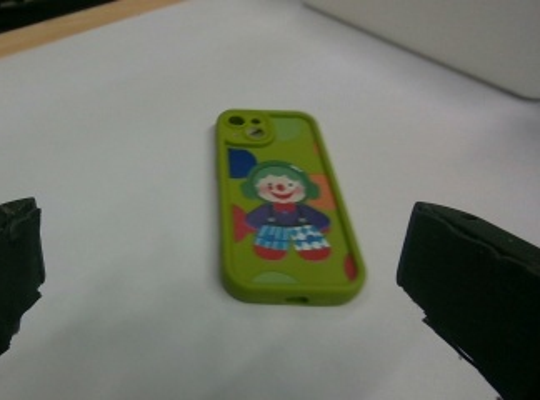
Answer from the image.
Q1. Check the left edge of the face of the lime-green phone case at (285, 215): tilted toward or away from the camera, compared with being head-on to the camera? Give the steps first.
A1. Normal (right, down, forward): x=0.18, y=-0.65, z=-0.74
Result: Toward the camera.

